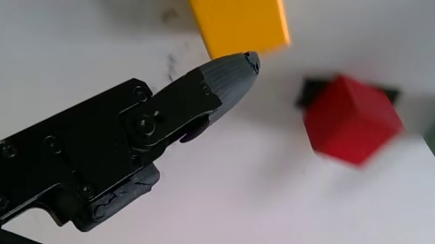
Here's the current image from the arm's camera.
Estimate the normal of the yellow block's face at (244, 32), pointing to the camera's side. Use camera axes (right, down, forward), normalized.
(0.10, 0.58, -0.81)
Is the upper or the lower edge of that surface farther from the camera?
lower
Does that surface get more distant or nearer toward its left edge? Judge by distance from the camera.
nearer
